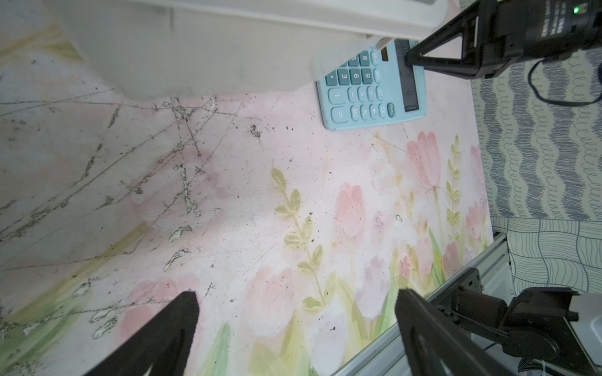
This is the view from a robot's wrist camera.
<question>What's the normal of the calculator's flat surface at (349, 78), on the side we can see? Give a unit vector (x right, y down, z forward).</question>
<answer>x=0.36, y=0.04, z=-0.93</answer>
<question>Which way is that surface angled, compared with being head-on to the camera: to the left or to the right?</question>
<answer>Right</answer>
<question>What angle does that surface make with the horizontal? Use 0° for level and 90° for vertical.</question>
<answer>12 degrees</answer>
